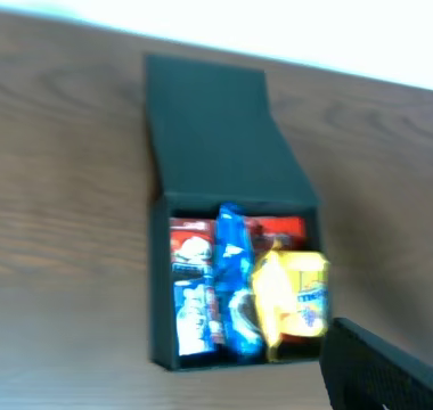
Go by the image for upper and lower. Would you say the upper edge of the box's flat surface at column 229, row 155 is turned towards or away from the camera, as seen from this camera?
away from the camera

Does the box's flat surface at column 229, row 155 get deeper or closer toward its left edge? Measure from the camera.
closer

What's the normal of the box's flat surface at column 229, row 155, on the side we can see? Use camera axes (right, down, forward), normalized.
[0.35, -0.64, -0.68]

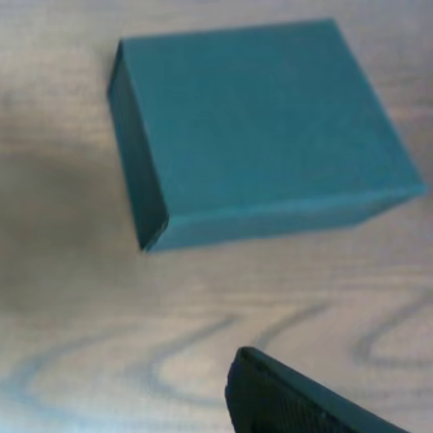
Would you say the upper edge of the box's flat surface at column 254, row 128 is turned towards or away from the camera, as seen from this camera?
away from the camera

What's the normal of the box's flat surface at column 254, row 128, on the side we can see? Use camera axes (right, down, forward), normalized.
[0.37, -0.36, -0.85]

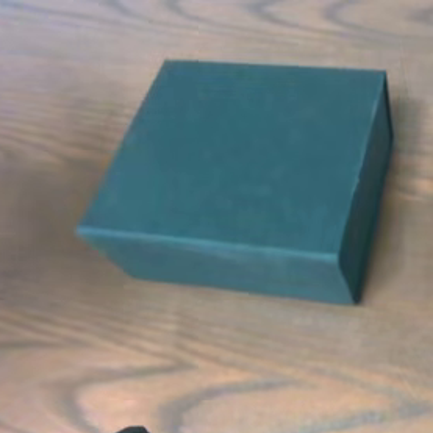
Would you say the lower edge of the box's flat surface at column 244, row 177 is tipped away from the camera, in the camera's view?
no

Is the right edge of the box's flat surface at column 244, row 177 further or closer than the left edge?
closer

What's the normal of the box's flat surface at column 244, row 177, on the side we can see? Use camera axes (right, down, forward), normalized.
[-0.37, -0.53, -0.76]

